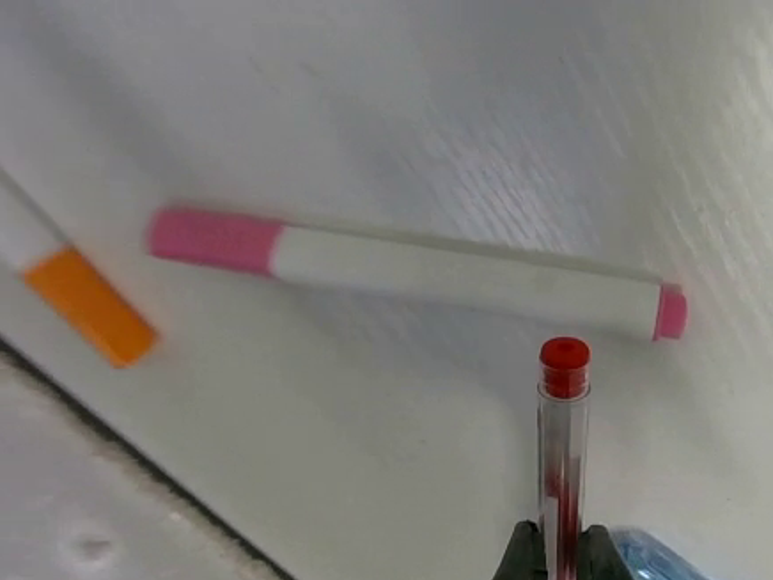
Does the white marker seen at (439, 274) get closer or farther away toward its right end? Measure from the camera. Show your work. Ends: right (688, 311); left (149, 231)
Axis, left to right (right, down, forward): x=0.95, y=0.12, z=-0.27
Result: closer
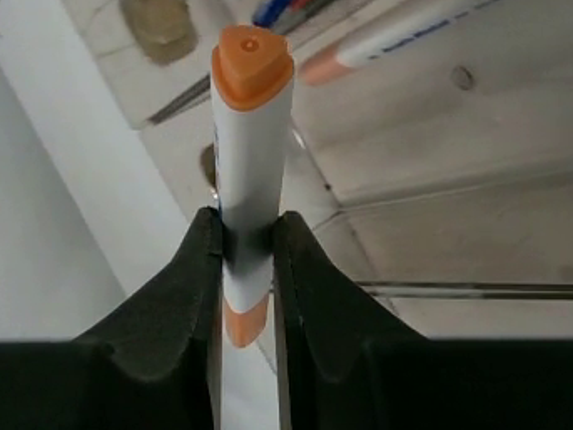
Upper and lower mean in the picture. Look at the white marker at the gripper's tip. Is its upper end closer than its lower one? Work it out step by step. Ends: upper (255, 26); lower (246, 347)
Axis, lower to upper (right, down, forward): x=0.06, y=-0.57, z=-0.82
Result: yes
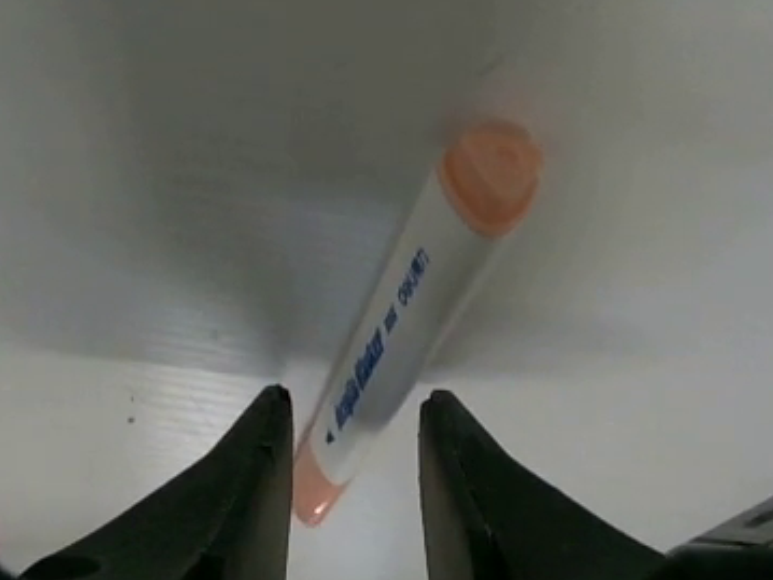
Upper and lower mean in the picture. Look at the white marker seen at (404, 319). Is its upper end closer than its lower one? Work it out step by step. Ends: upper (514, 125); lower (292, 515)
Axis, lower to upper (right, down, forward): x=0.27, y=-0.53, z=-0.80
Result: yes
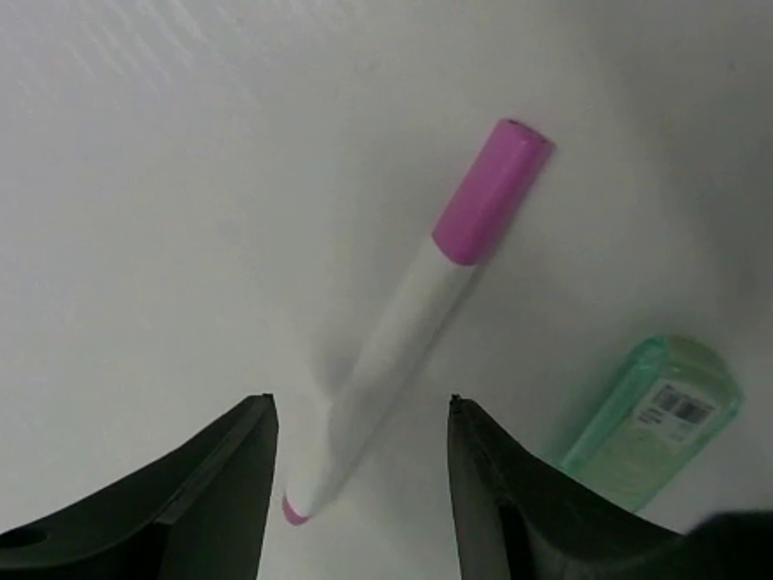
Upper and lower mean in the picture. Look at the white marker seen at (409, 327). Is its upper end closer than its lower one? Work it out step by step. Ends: upper (525, 126); lower (295, 526)
Axis, lower to upper (right, down, forward): x=0.42, y=-0.78, z=-0.46
Result: yes
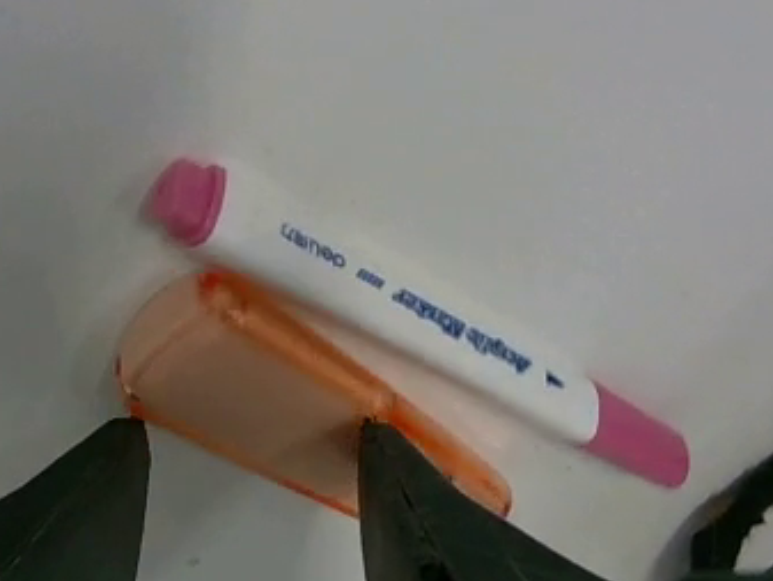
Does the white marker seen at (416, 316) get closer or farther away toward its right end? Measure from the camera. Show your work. Ends: right (690, 470); left (160, 174)
Axis, left to right (right, down, forward): x=0.74, y=0.42, z=0.52
Result: farther away
